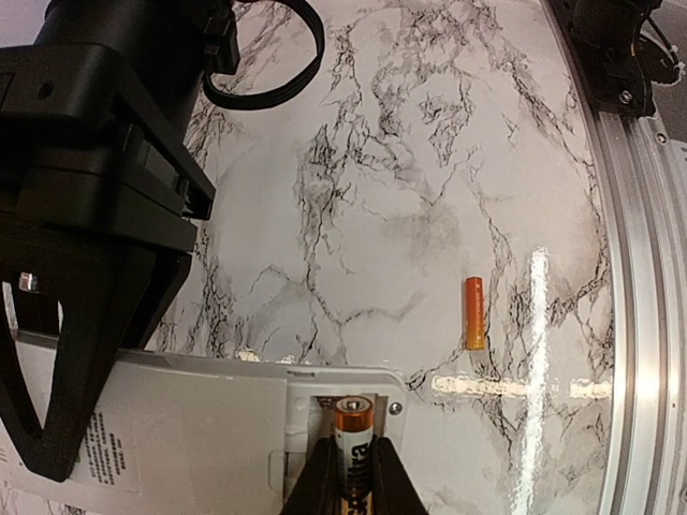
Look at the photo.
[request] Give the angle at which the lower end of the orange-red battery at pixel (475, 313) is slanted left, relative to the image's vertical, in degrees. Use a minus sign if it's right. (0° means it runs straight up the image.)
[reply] -1
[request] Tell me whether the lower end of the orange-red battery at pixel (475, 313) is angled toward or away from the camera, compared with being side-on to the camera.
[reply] toward
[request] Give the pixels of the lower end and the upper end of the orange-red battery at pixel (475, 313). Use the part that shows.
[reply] (475, 349) and (473, 277)
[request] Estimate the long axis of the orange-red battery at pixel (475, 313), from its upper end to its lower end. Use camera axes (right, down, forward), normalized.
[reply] [-0.06, 0.95, -0.32]
